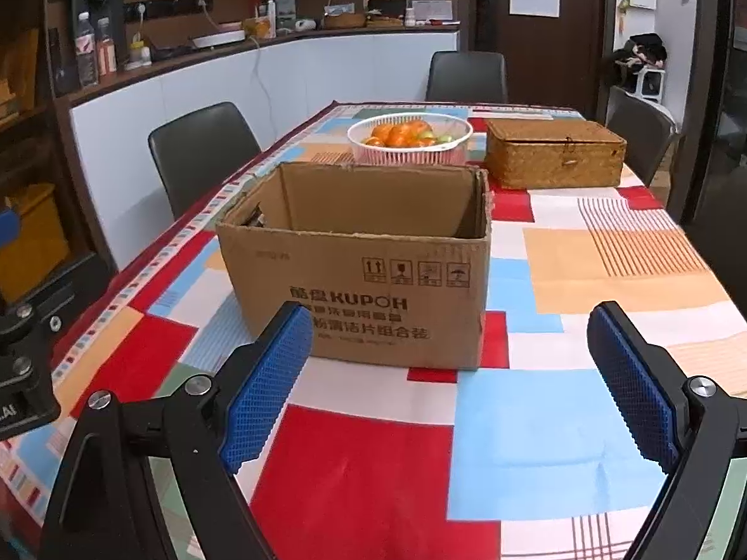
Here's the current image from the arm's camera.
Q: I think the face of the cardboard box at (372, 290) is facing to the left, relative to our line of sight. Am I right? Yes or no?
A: Yes
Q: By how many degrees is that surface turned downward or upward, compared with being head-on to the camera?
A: Down by 42°
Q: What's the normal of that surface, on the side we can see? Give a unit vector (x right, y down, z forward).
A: [-0.22, 0.63, -0.75]
